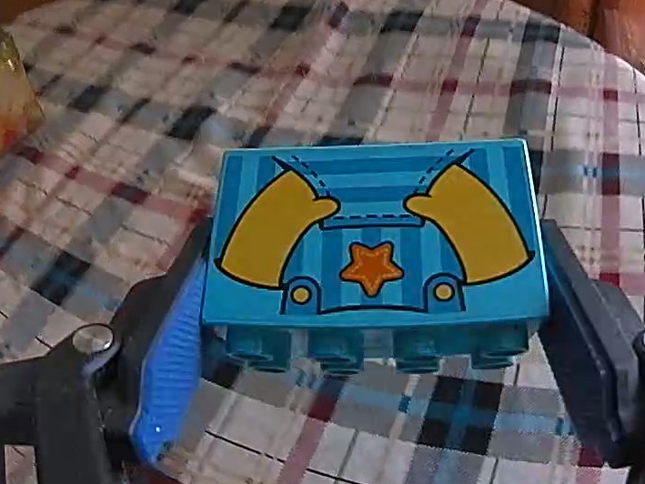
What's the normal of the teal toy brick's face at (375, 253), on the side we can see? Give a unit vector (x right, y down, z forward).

[-0.15, -0.38, -0.91]

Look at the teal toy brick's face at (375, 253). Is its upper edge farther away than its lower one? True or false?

true

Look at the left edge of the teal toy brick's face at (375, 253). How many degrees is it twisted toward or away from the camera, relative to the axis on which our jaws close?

away from the camera by 4 deg

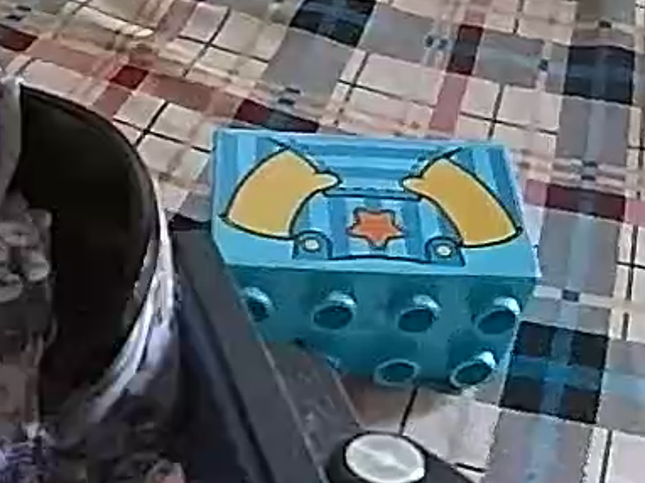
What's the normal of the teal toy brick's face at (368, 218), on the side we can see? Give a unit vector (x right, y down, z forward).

[0.15, -0.69, -0.71]

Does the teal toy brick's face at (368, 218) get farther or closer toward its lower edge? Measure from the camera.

closer

